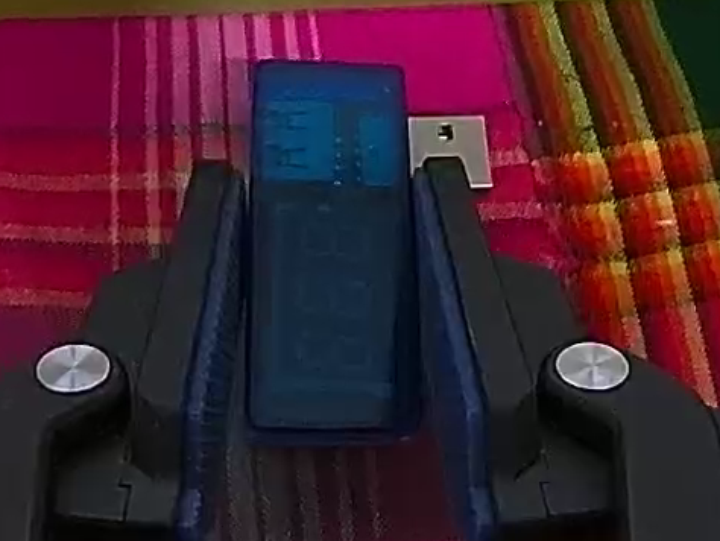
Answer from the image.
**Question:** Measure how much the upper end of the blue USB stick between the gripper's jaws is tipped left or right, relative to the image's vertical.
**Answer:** Left by 2 degrees

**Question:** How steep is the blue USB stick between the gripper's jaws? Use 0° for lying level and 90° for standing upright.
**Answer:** 1 degree

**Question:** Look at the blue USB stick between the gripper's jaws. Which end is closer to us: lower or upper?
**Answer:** Lower

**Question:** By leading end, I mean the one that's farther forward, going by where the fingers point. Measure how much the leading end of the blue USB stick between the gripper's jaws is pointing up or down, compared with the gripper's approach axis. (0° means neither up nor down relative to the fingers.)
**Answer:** Up by 39 degrees

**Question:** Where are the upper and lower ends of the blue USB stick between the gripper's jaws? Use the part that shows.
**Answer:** (324, 61) and (336, 444)

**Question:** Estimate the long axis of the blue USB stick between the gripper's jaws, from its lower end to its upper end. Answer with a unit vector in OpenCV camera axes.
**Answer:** x=-0.04, y=-0.96, z=0.28

